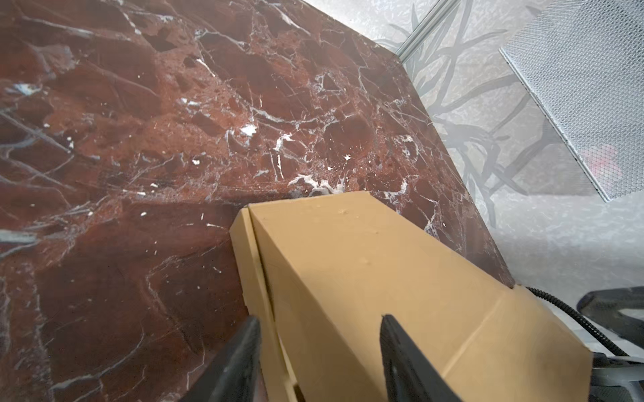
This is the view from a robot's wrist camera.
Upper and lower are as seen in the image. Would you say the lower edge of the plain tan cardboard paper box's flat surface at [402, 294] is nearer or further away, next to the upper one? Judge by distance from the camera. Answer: nearer
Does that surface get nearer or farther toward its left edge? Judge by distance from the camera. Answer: nearer
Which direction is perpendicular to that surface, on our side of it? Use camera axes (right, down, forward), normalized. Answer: [0.23, -0.86, -0.46]
